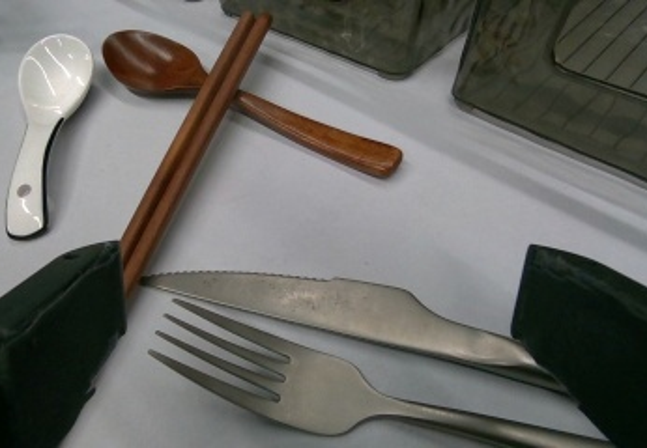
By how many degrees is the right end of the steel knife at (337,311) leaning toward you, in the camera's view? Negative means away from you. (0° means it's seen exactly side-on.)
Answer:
8
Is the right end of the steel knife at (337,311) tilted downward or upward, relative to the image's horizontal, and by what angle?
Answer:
13° down.
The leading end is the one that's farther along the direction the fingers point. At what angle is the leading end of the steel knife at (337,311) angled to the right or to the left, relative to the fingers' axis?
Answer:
71° left.
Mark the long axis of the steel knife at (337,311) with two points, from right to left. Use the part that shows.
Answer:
(568,364) and (144,266)
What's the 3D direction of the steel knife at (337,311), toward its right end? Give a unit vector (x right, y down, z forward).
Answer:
[0.97, 0.17, -0.18]
